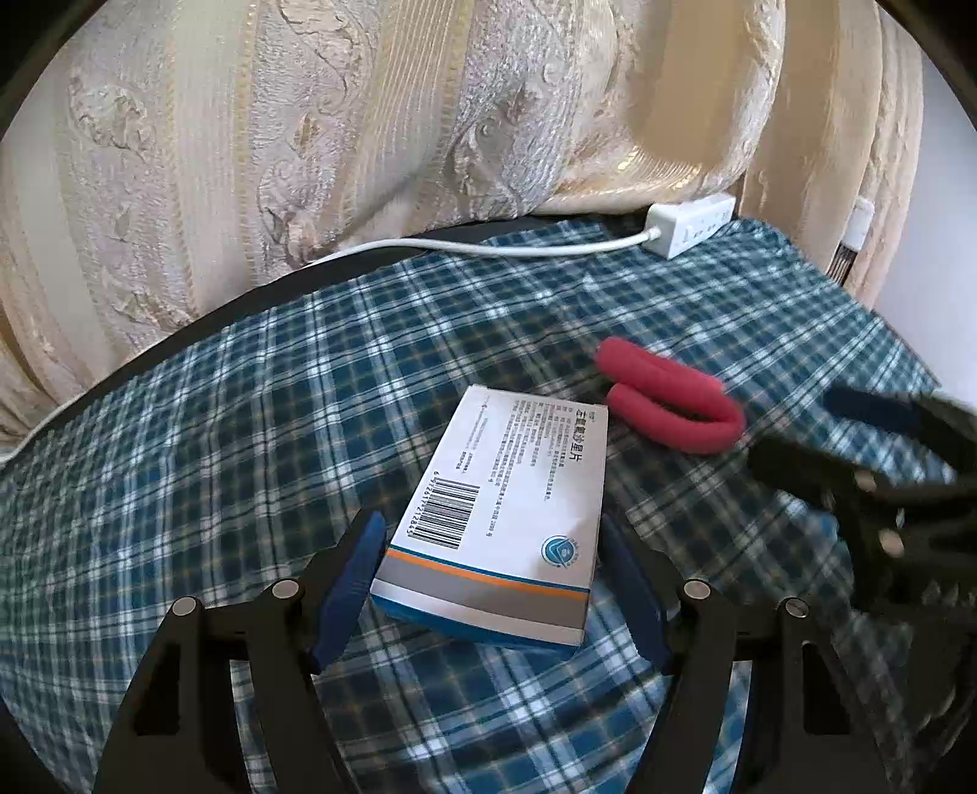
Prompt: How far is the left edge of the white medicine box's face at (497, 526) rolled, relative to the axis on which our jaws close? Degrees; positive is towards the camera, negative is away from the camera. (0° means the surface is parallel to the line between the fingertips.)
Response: -2

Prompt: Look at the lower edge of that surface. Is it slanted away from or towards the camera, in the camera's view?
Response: Towards.

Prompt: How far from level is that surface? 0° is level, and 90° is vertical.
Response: 8 degrees.

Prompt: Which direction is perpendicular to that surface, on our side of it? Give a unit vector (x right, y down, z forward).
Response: (-0.02, -0.76, -0.65)

